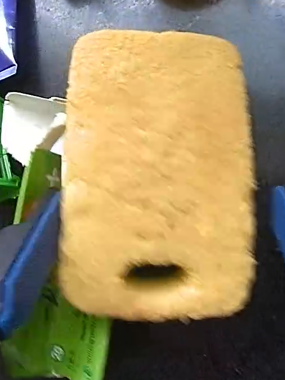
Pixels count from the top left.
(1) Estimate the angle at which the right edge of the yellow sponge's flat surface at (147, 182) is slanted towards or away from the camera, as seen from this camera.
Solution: 4° away from the camera
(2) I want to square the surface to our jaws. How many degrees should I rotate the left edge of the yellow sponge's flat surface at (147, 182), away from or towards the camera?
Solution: turn it 7° away from the camera
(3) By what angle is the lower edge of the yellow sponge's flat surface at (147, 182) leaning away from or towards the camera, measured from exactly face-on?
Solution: 6° towards the camera
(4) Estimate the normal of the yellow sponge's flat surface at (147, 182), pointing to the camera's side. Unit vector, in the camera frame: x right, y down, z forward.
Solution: (0.05, -0.08, -1.00)
